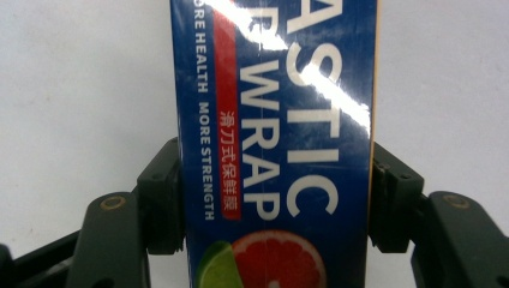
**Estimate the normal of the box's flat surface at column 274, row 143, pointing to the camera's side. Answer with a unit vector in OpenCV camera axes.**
[0.02, 0.15, -0.99]

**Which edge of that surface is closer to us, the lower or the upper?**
Upper

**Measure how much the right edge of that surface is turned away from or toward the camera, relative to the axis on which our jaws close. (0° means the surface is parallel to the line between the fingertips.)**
1° away

